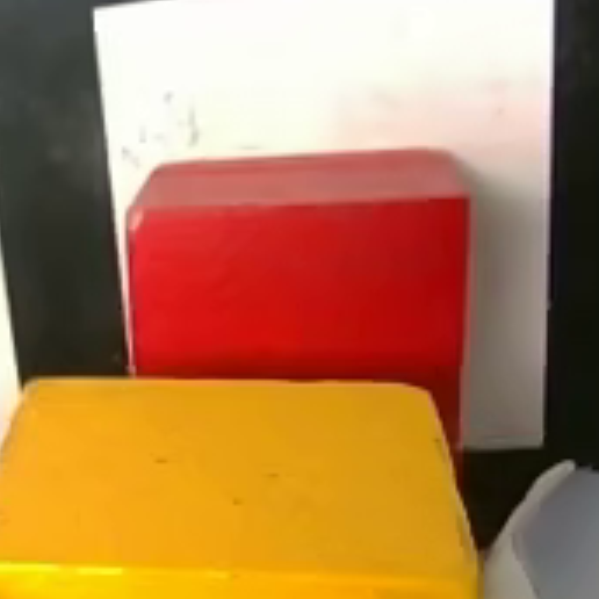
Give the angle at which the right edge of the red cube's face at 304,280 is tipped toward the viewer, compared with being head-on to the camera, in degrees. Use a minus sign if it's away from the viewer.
-1
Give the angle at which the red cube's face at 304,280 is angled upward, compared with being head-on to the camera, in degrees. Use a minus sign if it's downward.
-10
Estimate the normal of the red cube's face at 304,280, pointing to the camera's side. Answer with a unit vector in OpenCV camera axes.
x=0.01, y=0.19, z=-0.98
